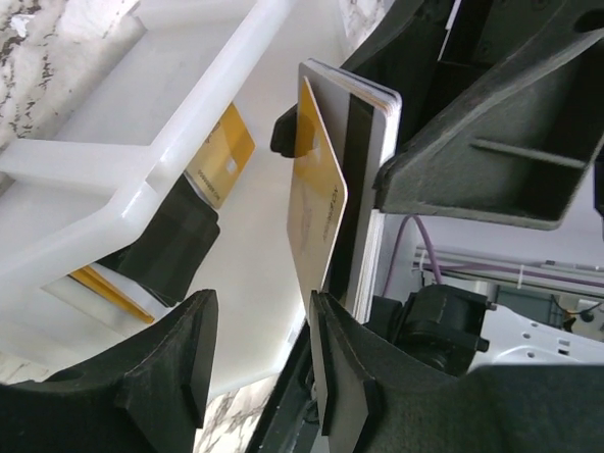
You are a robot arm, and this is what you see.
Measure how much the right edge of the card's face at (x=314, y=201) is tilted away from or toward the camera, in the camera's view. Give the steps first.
Normal (right, down, forward): (-0.96, 0.07, -0.28)
Result: 71 degrees toward the camera
